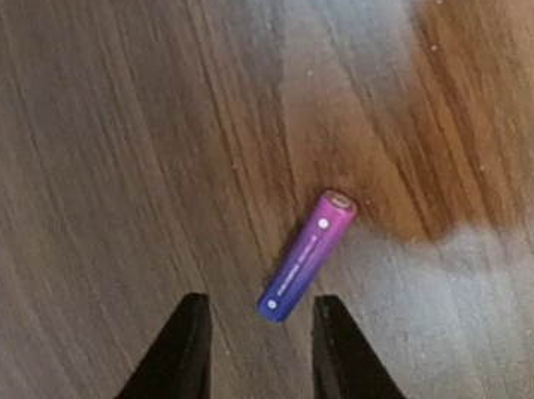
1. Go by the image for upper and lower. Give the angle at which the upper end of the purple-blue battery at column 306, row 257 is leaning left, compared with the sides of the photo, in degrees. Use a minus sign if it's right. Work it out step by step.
Ends: upper column 343, row 195; lower column 268, row 319
Result: -31
